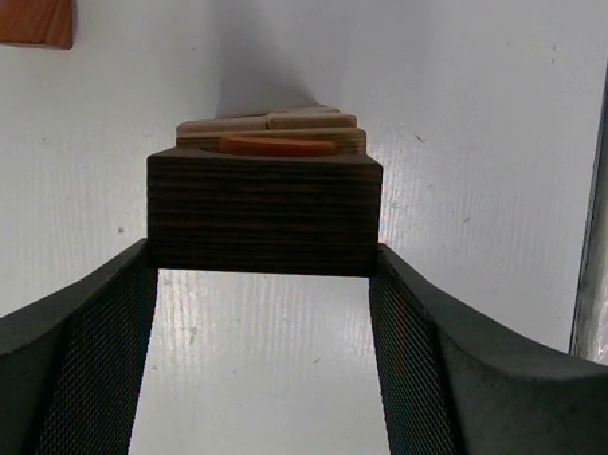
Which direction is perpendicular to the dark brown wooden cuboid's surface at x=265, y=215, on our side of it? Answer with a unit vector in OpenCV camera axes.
(0.05, 0.27, -0.96)
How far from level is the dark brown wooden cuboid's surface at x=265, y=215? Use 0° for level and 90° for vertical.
3°
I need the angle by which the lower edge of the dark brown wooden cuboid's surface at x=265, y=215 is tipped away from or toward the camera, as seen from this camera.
away by 14°
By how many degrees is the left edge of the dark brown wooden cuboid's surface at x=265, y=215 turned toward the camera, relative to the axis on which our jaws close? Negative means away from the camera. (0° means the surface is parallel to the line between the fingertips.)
1
